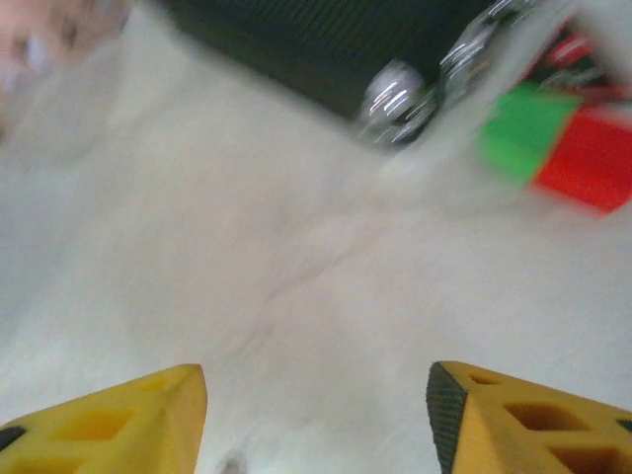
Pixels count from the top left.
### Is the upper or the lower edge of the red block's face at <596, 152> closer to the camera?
Lower.

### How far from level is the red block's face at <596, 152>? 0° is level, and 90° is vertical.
1°.

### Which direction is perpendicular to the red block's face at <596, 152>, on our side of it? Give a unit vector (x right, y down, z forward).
[-0.27, -0.20, -0.94]

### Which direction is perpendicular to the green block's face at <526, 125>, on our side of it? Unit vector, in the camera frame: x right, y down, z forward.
[-0.28, -0.22, -0.93]

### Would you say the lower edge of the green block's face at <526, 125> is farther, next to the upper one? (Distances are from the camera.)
No.

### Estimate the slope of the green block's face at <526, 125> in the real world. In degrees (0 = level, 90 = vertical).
1°.

